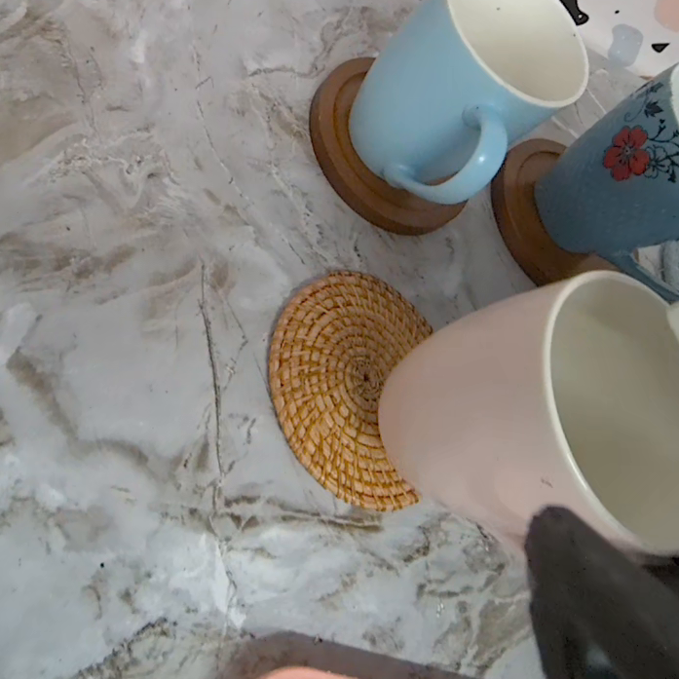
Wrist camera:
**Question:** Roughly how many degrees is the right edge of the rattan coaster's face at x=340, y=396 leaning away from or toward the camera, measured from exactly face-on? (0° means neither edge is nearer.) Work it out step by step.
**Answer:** Normal (right, down, forward): (0.52, -0.27, -0.81)
Result: Away by 32 deg.

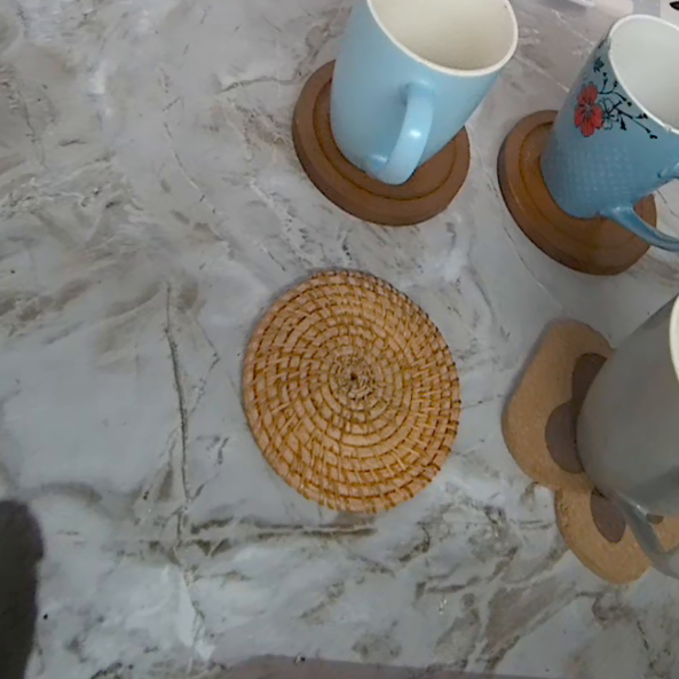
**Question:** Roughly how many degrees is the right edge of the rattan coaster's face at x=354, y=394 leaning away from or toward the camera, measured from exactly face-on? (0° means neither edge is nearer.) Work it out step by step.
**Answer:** Normal (right, down, forward): (0.28, -0.39, -0.88)
Result: Away by 18 deg.

